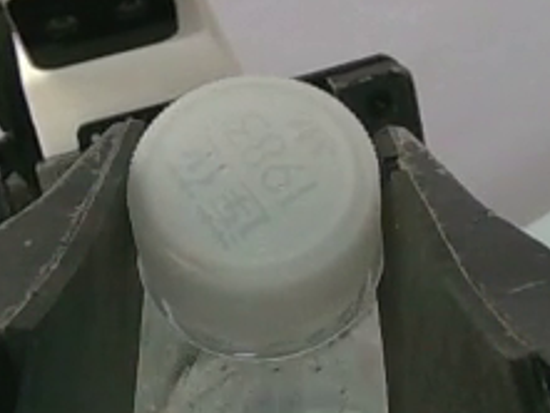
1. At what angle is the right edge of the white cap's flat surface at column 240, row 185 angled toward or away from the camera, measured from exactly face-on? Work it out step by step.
Normal (right, down, forward): x=-0.07, y=-0.34, z=-0.94
Result: 6° toward the camera.
